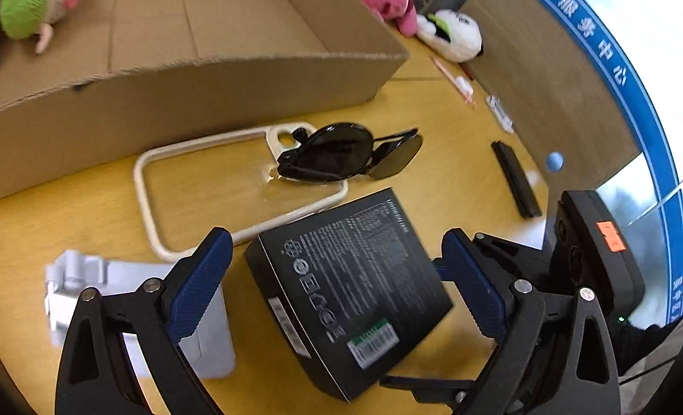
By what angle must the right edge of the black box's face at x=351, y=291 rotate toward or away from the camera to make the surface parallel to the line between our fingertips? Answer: turn it toward the camera by 27°
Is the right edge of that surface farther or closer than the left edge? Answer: farther
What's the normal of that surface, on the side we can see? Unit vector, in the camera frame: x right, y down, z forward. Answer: x=0.48, y=-0.37, z=-0.79
